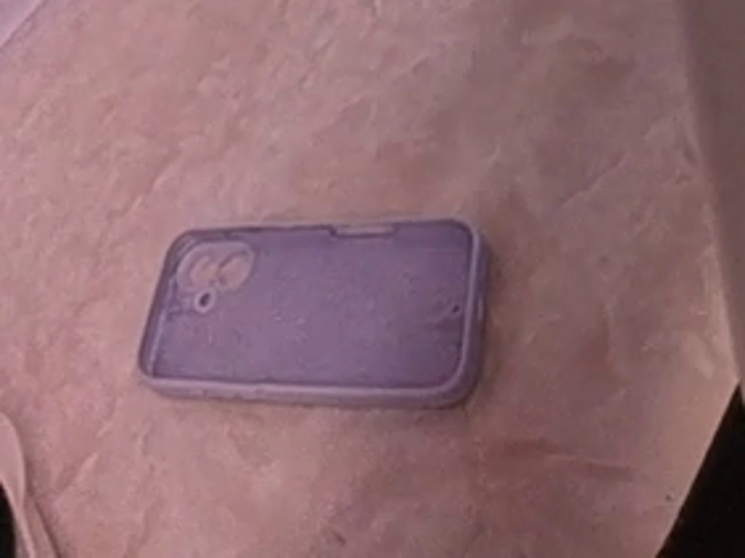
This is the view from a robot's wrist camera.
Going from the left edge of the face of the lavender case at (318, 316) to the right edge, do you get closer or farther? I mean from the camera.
Closer

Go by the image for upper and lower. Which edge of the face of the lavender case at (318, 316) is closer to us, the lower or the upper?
Lower

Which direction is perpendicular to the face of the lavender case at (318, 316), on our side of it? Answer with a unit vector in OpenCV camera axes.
(-0.43, -0.49, -0.76)

